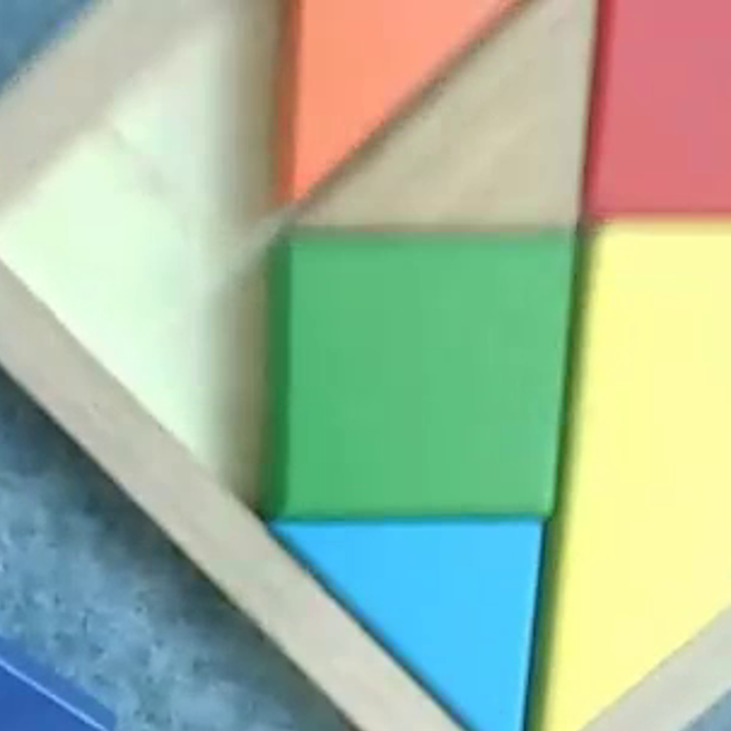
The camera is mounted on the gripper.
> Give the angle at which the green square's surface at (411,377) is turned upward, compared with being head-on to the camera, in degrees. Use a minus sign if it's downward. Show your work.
Normal (right, down, forward): x=0.30, y=-0.01, z=-0.95
Result: 0
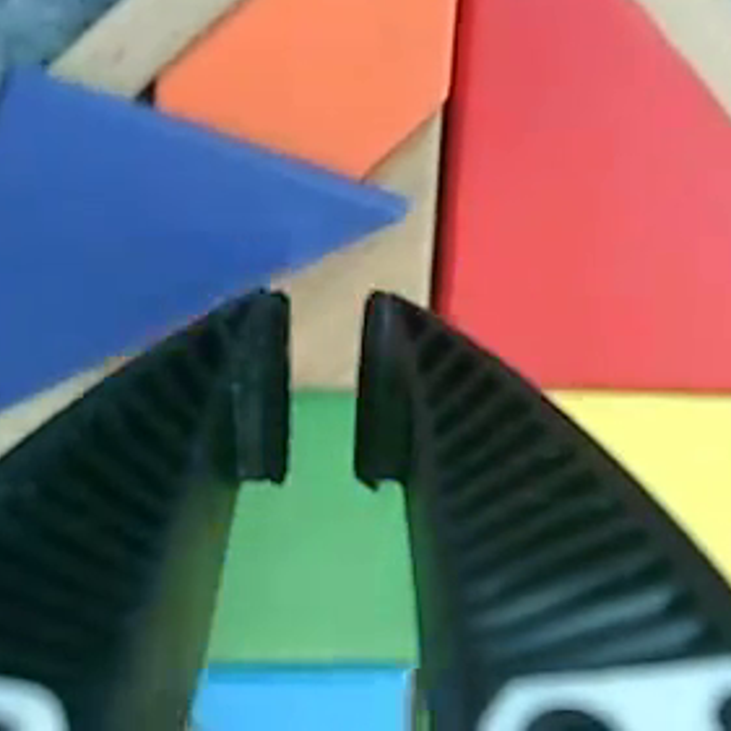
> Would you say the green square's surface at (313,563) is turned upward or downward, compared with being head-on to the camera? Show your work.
Normal (right, down, forward): x=0.09, y=0.32, z=-0.94
Result: Downward
